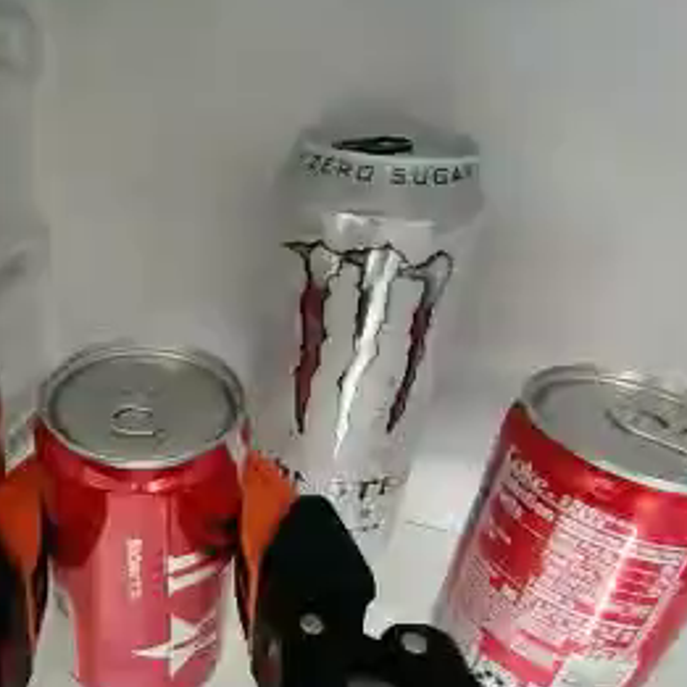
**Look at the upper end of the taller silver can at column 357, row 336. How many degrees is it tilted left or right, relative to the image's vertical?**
10° right

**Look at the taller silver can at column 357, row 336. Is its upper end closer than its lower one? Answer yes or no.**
yes

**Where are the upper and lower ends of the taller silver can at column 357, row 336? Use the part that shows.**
column 397, row 119 and column 320, row 539

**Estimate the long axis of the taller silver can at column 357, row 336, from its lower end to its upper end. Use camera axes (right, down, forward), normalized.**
x=0.14, y=-0.90, z=-0.41

